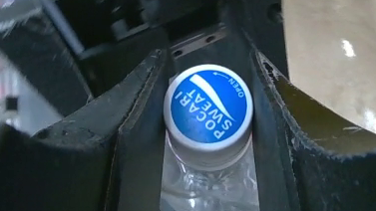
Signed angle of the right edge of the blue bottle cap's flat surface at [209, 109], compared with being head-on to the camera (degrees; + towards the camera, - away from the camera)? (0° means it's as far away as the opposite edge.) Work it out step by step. Normal (right, down, forward): x=-0.07, y=-0.31, z=-0.95
Result: 1
